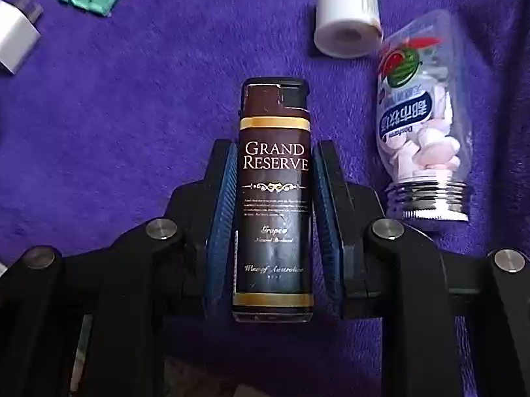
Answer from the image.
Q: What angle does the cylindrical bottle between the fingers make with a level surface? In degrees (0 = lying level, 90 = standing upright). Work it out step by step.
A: Ends: lower (272, 321); upper (273, 77)
Axis, upper to lower (right, down, forward): [-0.01, 0.96, -0.28]
Up: [-0.07, -0.22, -0.97]
Result: 4°
